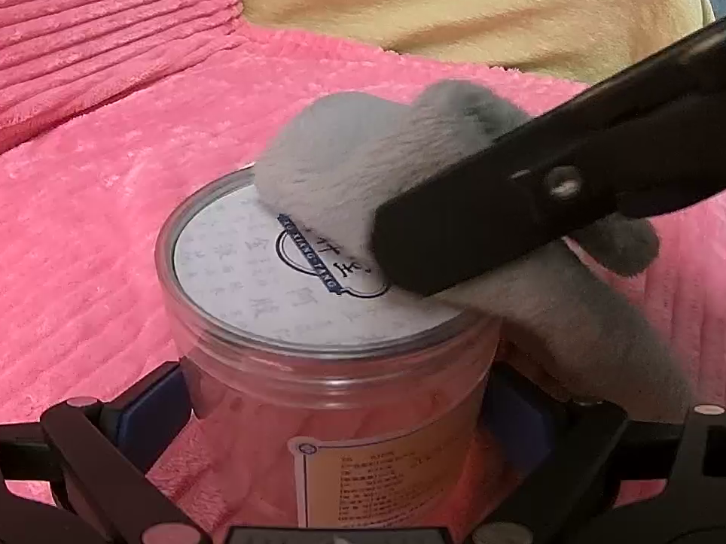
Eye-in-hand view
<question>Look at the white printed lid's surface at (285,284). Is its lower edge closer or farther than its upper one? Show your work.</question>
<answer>Normal (right, down, forward): (0.00, -0.77, -0.64)
Result: closer</answer>
